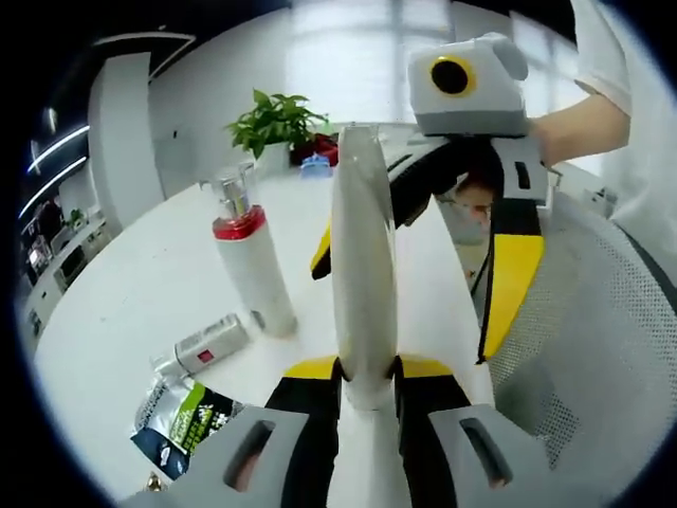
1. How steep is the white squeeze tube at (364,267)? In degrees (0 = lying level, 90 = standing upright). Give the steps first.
Ends: upper (355,126); lower (371,409)
Axis, lower to upper (right, down, forward): (-0.09, -0.95, -0.30)
Up: (-0.07, -0.83, -0.55)
Result: 74 deg
